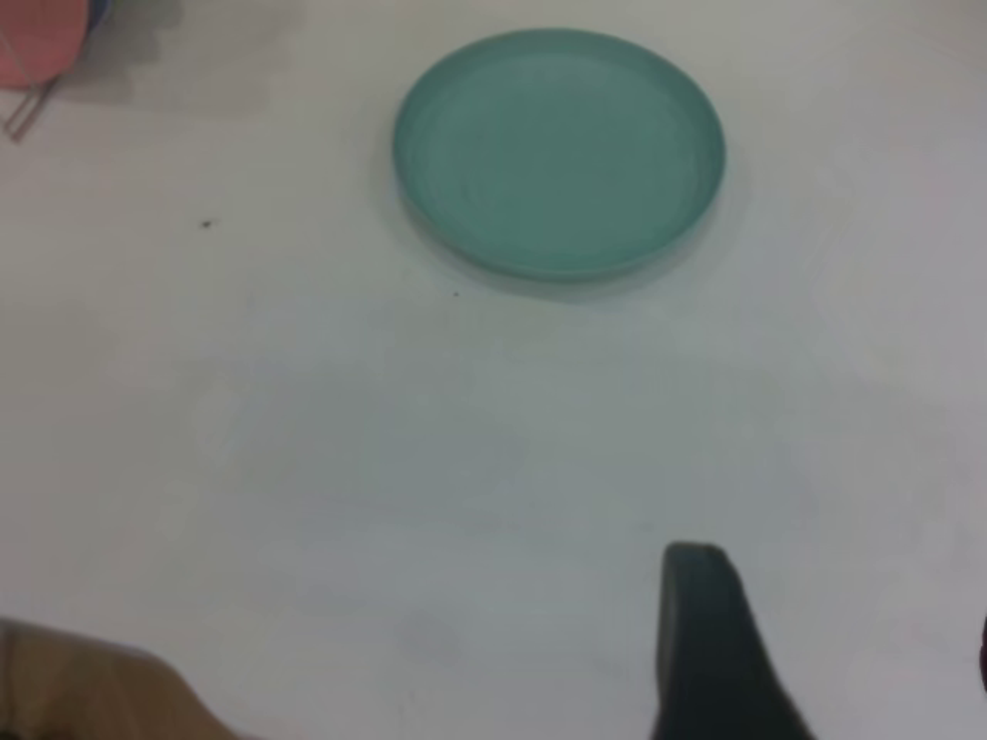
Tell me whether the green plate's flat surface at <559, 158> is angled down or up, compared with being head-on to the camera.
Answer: up
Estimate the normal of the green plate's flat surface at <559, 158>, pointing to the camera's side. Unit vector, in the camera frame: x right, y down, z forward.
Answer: [0.03, -0.50, -0.87]
